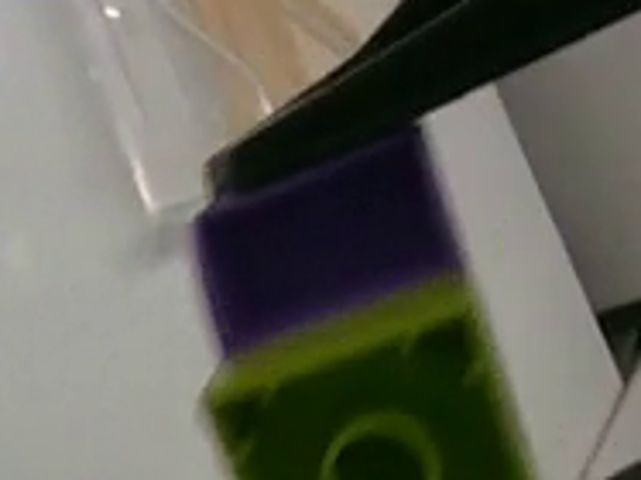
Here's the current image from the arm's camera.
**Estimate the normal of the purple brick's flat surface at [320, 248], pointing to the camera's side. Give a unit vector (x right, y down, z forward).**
(-0.24, -0.52, -0.82)

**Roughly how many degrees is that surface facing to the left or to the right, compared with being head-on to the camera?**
To the left by 16°

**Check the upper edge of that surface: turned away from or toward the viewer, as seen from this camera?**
Away from the viewer

